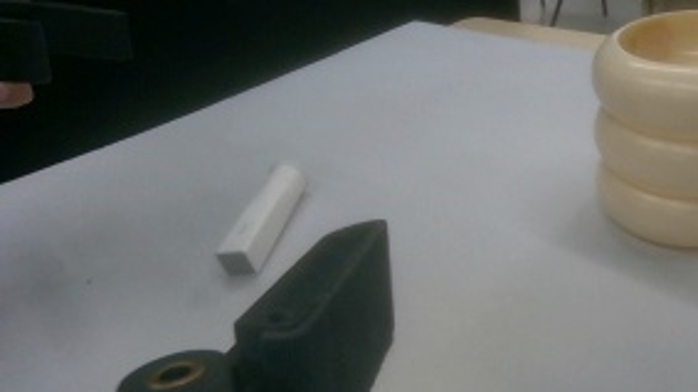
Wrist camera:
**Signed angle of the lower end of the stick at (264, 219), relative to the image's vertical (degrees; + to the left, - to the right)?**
33

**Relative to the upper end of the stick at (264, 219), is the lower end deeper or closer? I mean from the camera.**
closer

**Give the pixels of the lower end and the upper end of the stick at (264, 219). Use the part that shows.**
(229, 273) and (297, 167)

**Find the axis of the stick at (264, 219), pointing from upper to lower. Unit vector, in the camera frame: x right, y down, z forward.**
(-0.28, 0.60, -0.75)

